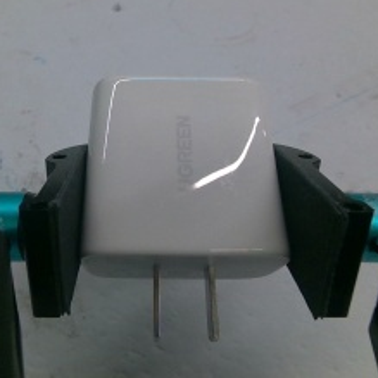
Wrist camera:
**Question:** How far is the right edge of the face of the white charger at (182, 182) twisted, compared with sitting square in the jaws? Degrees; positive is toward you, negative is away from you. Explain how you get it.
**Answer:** Normal (right, down, forward): (0.11, -0.40, -0.91)
Line between the fingertips: (0.99, 0.00, 0.12)
Result: 0

